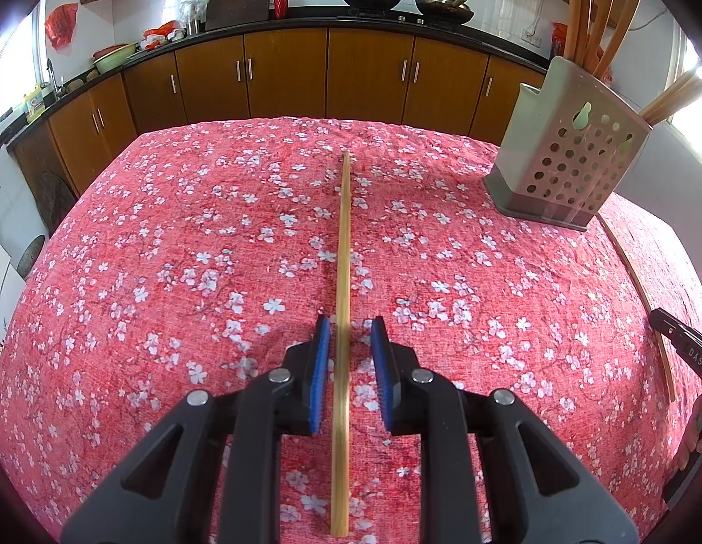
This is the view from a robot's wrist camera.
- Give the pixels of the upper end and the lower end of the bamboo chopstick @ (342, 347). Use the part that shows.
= (346, 151) and (340, 536)
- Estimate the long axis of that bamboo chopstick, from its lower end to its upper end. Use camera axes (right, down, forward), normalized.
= (0.00, -0.81, 0.59)
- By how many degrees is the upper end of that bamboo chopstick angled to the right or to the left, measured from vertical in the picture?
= Right by 1°.
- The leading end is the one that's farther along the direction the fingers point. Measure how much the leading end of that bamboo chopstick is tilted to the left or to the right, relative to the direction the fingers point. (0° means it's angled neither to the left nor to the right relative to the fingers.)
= 0°.
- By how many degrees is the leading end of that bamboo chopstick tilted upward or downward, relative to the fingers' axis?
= Up by 36°.
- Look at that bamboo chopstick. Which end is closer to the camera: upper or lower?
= Lower.
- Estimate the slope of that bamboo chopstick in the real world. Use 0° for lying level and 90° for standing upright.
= 0°.
